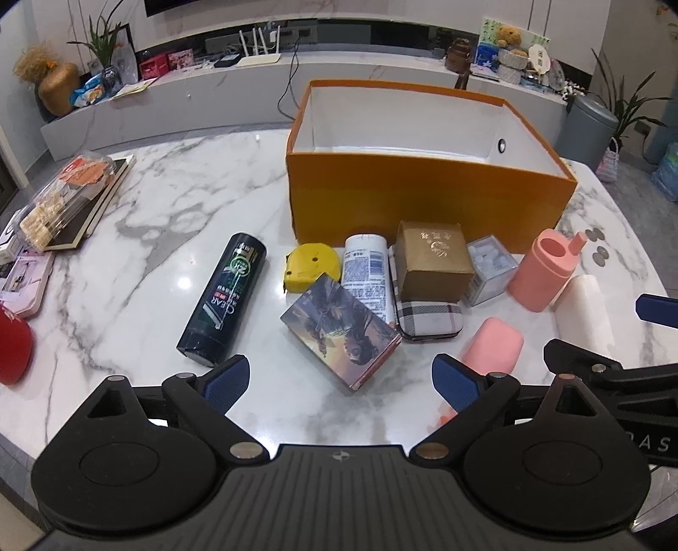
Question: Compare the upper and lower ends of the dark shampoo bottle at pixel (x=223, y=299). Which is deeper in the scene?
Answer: Upper

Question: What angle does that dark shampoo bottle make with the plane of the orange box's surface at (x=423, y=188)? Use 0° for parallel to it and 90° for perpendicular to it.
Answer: 82 degrees

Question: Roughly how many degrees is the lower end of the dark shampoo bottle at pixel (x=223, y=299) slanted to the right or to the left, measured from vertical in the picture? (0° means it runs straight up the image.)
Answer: 24 degrees left

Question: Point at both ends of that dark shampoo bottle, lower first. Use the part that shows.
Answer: (x=197, y=362) and (x=252, y=236)

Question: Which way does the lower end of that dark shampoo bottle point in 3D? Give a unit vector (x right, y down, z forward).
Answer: [-0.20, 0.79, -0.58]

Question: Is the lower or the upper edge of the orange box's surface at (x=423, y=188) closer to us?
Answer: Upper

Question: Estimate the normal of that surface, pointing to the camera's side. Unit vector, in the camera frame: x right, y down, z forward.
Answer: [-0.06, 0.79, -0.61]

